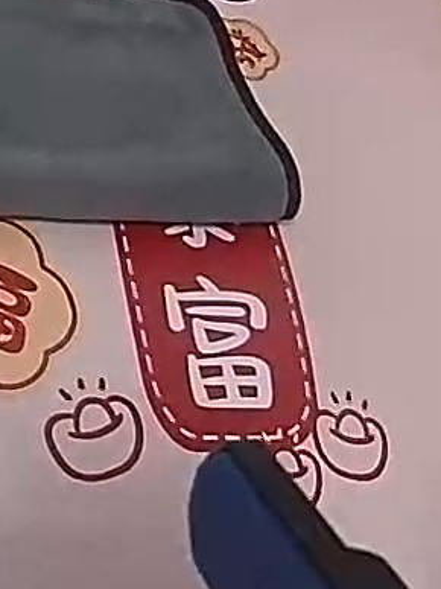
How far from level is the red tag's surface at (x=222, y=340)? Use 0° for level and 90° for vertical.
0 deg
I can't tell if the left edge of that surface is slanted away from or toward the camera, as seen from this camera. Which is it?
toward
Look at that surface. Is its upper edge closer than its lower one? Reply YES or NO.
NO
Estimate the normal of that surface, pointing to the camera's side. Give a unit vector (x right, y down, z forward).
(0.39, -0.55, -0.74)
